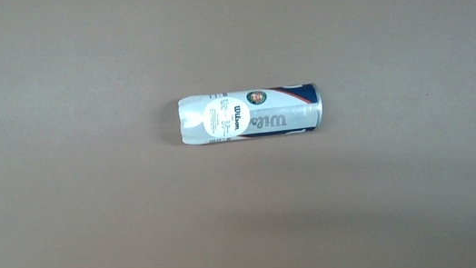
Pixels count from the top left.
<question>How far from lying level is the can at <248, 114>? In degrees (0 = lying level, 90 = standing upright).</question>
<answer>0°.</answer>
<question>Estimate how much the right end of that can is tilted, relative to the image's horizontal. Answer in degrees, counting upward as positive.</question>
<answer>9</answer>
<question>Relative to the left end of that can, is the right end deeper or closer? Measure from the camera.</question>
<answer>Deeper.</answer>
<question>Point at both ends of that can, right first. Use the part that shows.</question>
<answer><322, 104> and <180, 125></answer>
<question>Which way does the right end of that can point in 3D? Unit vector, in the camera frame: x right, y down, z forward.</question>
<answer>x=0.98, y=-0.14, z=0.13</answer>
